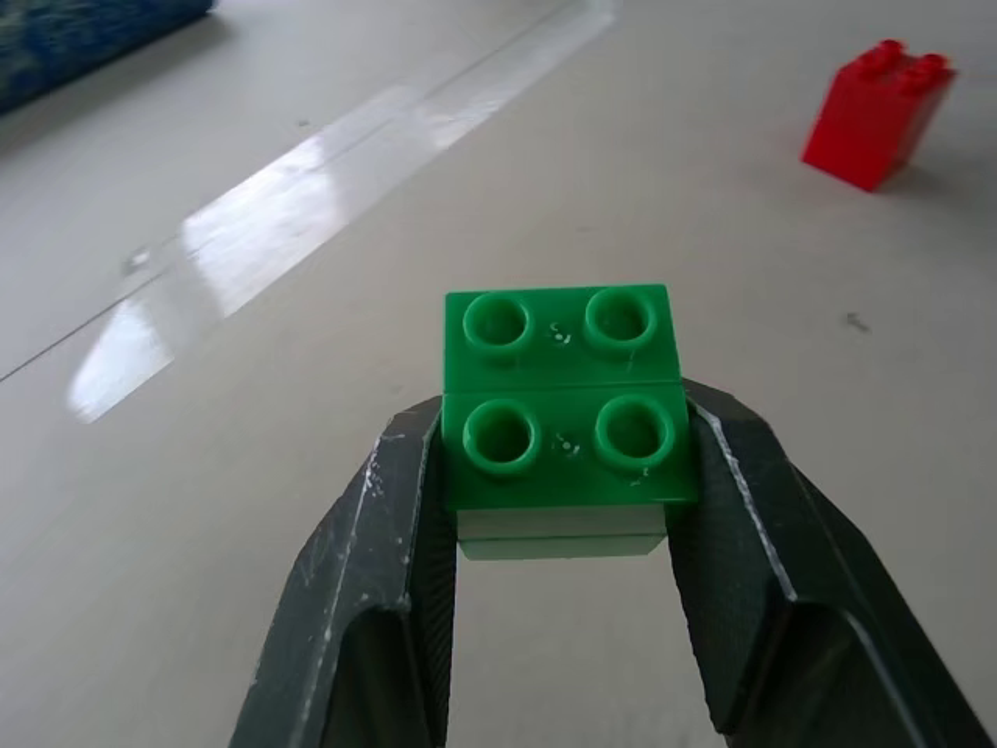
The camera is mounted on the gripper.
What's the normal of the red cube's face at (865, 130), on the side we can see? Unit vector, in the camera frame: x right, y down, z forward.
(-0.70, 0.43, -0.57)

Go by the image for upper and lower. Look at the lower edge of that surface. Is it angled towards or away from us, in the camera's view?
away from us

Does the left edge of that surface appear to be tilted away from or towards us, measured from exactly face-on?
away from us

